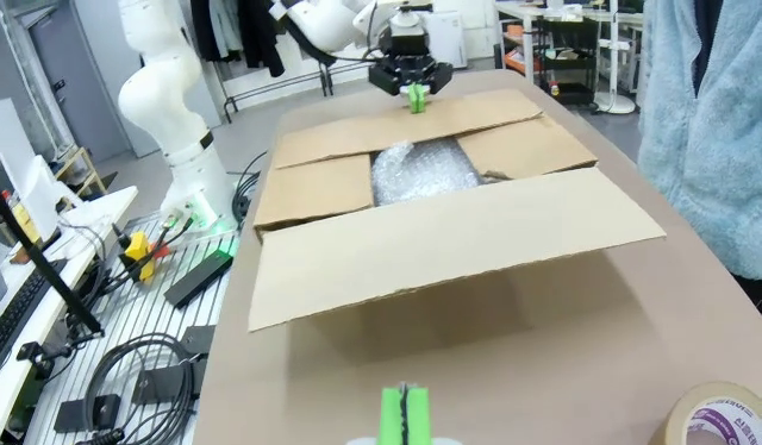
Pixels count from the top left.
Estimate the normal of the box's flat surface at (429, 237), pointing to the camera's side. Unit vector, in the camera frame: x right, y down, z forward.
x=-0.19, y=-0.80, z=-0.56

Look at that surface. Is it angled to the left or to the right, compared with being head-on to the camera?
left

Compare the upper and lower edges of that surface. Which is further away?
upper

